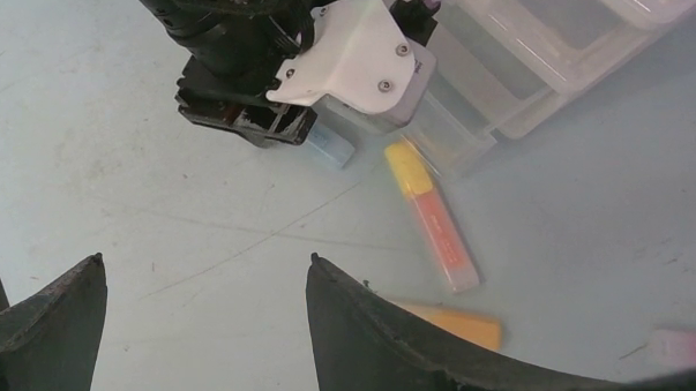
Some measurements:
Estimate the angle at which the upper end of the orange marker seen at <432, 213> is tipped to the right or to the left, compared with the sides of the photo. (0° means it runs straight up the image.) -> left by 25°
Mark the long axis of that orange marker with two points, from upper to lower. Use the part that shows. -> <397, 141> and <467, 289>
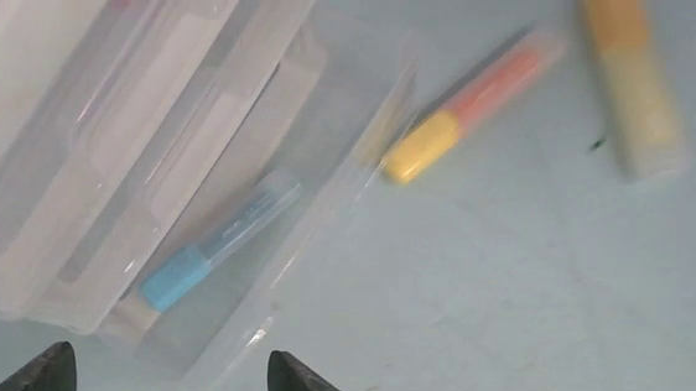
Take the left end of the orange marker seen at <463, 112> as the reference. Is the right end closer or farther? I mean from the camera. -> farther
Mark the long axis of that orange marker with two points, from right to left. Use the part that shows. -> <554, 34> and <388, 176>
